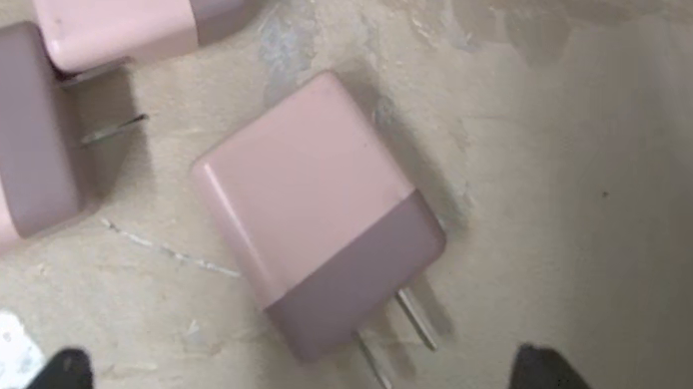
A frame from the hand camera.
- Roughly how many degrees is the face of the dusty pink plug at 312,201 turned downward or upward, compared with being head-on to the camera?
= 6° upward
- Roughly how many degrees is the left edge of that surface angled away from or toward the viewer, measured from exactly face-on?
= 4° toward the viewer
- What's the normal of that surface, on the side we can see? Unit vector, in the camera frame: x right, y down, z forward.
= (0.12, -0.11, -0.99)
